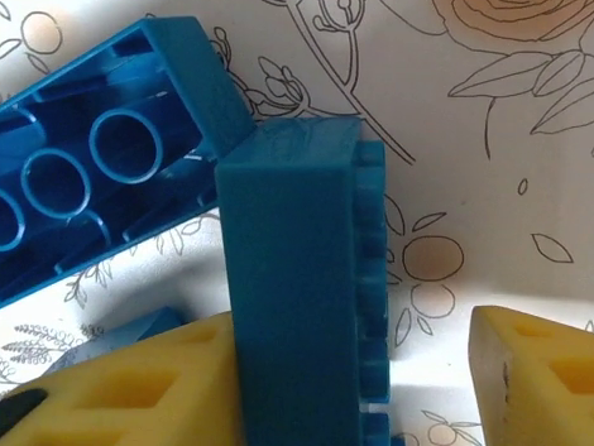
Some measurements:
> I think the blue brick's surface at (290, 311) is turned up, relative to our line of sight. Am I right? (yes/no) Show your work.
Normal (right, down, forward): x=-0.17, y=0.40, z=-0.90
Result: No.
